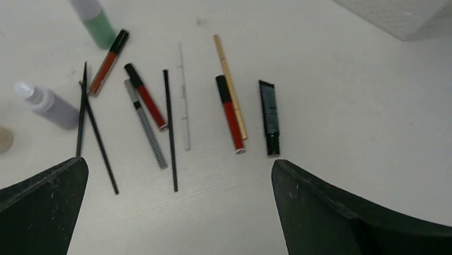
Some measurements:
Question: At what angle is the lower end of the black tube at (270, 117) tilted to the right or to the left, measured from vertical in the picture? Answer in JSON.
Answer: {"direction": "right", "degrees": 7}

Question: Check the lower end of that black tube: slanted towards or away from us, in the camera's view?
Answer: Towards

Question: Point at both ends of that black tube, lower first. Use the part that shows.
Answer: (274, 156) and (265, 79)

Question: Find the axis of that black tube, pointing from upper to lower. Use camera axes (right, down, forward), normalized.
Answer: (0.07, 0.96, -0.27)

